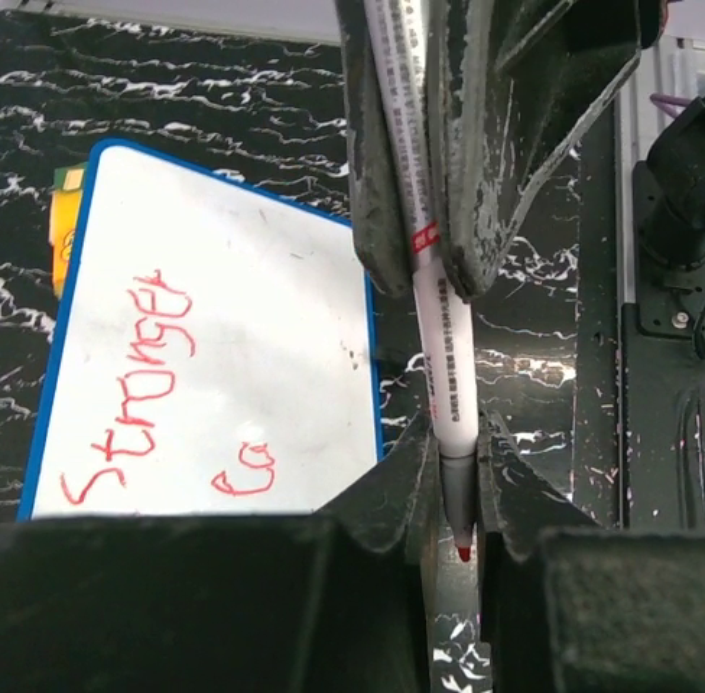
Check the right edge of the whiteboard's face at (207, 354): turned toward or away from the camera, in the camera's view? away
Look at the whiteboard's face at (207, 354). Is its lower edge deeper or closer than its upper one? closer
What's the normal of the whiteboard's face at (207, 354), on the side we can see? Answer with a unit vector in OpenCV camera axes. (0.52, -0.41, -0.75)
